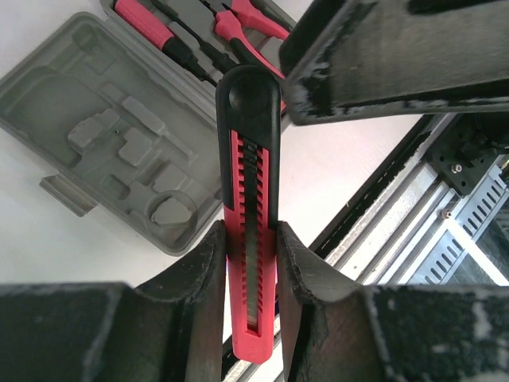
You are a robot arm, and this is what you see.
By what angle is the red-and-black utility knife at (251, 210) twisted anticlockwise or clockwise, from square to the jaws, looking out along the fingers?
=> 0°
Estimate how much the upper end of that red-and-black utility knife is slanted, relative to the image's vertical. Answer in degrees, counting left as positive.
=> 1
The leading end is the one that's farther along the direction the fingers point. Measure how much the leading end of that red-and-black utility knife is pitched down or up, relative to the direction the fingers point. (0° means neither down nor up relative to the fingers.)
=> 65° up
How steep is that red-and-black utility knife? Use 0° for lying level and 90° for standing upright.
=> 27°
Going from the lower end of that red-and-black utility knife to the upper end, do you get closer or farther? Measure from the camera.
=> Closer
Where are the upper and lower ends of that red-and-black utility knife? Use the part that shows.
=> (249, 65) and (254, 363)
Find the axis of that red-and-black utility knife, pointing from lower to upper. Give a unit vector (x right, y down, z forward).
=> [-0.01, -0.90, -0.43]
